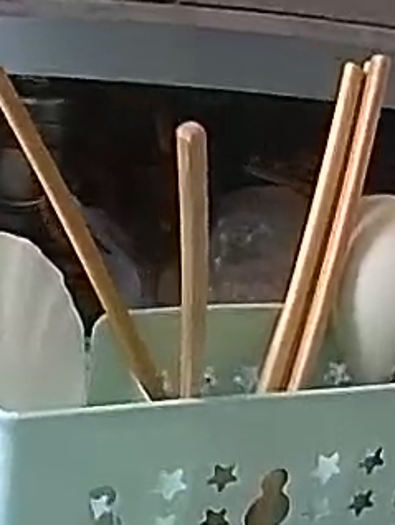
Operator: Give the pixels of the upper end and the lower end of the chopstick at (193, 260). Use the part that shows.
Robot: (192, 122) and (190, 397)
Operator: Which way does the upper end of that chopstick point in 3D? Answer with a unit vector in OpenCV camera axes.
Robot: x=0.01, y=-0.69, z=-0.72
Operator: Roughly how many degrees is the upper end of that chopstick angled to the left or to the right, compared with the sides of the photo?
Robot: 0°
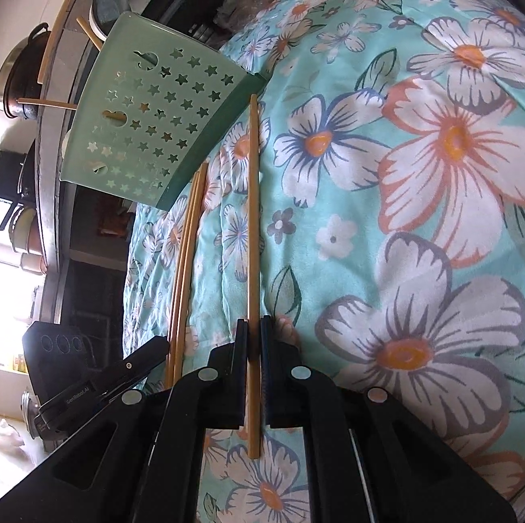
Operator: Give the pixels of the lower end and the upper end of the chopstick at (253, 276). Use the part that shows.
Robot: (253, 458) and (253, 94)
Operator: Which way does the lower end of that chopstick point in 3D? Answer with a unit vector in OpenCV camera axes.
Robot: x=0.01, y=0.97, z=-0.25
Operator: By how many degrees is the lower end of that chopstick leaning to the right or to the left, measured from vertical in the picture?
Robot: 0°
